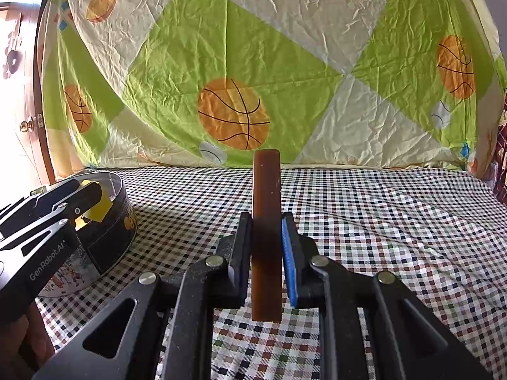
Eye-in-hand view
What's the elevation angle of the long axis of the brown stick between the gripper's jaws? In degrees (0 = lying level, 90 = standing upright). 45°.
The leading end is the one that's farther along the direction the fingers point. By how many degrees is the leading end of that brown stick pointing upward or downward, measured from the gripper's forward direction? 50° upward.
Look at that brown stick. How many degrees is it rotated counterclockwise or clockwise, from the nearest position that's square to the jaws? 1° clockwise.
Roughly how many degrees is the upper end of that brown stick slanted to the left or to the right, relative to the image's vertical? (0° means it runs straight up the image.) 1° to the right.
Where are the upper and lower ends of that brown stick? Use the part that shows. (268, 149) and (265, 321)
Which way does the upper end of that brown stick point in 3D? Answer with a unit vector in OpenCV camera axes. (0.04, -0.95, 0.31)
